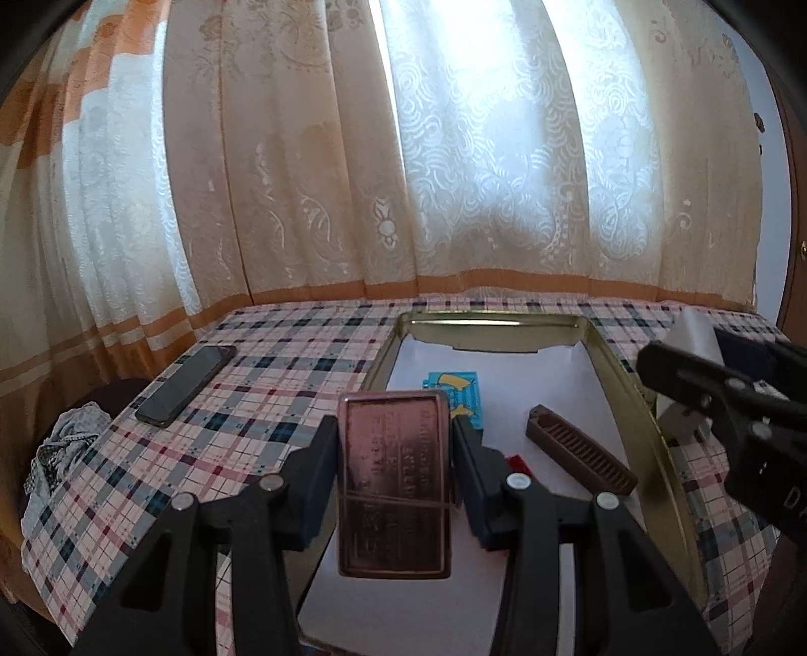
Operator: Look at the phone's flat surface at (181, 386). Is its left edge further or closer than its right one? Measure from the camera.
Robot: further
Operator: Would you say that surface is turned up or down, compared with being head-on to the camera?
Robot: up
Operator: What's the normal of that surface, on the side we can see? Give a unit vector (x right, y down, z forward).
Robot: x=-0.09, y=-0.88, z=-0.47
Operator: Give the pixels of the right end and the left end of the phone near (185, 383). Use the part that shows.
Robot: (231, 341) and (143, 427)
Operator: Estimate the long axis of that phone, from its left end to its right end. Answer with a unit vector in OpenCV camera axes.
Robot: x=0.20, y=-0.47, z=0.86
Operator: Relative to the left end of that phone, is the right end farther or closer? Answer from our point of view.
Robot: farther
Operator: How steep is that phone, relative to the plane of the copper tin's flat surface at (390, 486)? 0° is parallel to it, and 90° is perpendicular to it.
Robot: 33°
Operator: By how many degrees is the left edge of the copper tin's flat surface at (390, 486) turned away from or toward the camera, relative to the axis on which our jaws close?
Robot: away by 6°
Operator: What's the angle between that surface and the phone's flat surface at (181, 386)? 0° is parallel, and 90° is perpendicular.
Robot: 33°
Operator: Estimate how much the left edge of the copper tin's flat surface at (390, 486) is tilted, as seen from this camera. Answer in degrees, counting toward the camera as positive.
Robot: -6
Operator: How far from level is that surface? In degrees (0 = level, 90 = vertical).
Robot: 35°
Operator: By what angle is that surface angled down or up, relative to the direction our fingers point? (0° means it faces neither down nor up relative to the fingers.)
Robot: up by 41°
